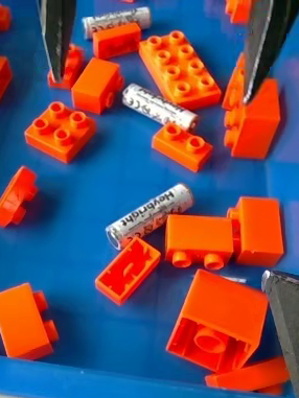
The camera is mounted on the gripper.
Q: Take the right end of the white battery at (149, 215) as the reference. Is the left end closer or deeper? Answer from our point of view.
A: Closer.
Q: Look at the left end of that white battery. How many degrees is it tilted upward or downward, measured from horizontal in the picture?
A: 32 degrees down.
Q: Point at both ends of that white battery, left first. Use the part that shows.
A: (109, 240) and (190, 190)
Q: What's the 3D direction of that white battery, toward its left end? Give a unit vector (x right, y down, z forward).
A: [-0.80, 0.49, -0.35]
